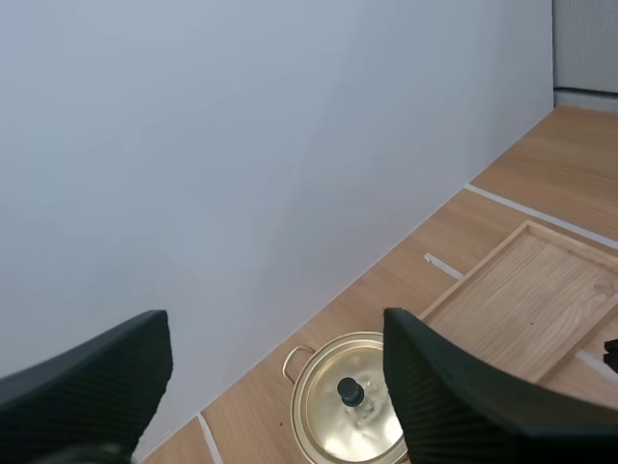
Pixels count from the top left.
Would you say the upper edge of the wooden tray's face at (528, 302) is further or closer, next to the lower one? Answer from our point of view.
Further.
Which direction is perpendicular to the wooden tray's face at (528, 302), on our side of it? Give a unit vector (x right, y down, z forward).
x=-0.42, y=-0.66, z=-0.62
